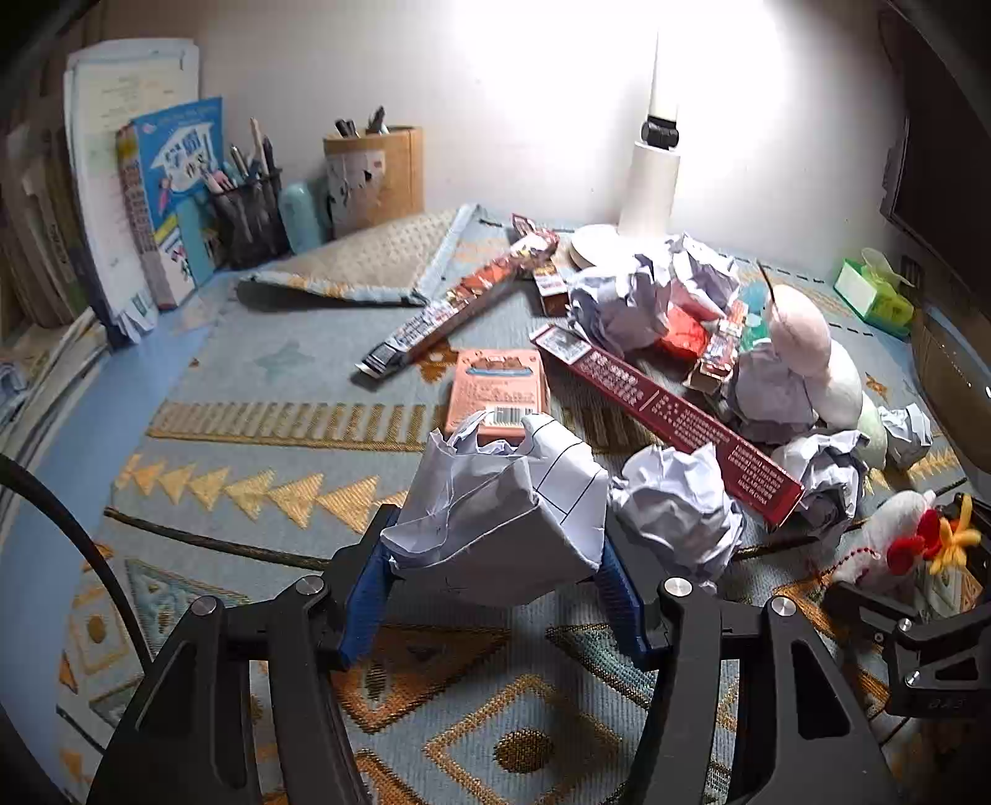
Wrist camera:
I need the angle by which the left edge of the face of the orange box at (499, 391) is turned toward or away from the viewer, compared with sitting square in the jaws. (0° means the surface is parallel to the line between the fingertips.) Away by 1°
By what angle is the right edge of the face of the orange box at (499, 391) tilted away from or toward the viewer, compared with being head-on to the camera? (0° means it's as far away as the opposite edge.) 0°
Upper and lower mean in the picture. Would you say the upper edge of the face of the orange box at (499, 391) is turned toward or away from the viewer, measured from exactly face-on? Away
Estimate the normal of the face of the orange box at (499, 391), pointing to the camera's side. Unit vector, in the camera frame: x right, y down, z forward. (0.00, -0.70, -0.71)
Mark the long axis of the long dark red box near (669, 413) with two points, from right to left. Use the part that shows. (795, 506) and (535, 329)
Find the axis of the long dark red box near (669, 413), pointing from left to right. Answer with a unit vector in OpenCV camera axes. (0.54, 0.49, -0.69)
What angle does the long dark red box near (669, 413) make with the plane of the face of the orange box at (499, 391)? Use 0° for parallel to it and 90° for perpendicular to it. 9°
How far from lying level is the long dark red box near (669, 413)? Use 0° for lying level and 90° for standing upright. 9°
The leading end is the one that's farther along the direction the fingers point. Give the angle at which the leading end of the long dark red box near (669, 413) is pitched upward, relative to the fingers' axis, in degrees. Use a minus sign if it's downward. 21
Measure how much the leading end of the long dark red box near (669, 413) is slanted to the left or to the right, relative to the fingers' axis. Left by 33°
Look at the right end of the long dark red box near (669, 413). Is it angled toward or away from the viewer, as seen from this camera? Toward
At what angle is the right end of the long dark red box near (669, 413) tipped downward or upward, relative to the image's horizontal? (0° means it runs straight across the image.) Down by 34°
